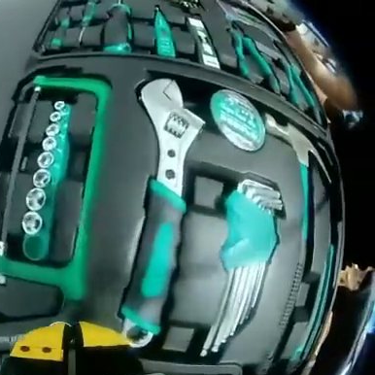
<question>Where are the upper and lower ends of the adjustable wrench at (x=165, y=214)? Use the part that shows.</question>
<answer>(x=173, y=79) and (x=129, y=344)</answer>
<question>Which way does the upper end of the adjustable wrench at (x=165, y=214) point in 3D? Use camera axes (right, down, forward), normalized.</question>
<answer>x=0.13, y=-0.95, z=0.29</answer>
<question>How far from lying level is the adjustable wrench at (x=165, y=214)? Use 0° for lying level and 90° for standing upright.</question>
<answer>1°</answer>
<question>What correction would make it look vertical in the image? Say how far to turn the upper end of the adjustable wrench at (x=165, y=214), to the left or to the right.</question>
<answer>Turn it left by 10°</answer>
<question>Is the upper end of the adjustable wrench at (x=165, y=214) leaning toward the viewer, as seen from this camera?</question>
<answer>No</answer>
